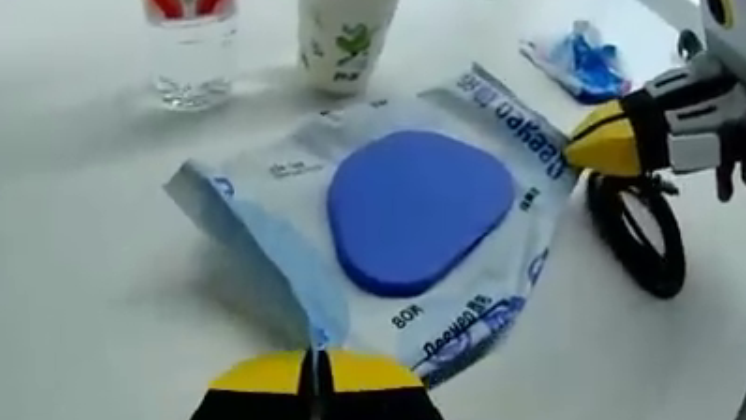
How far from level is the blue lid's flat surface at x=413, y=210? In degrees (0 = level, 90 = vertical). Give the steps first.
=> Normal (right, down, forward): [0.23, -0.61, -0.75]
Up: [0.23, -0.62, -0.75]
Result: 1 deg
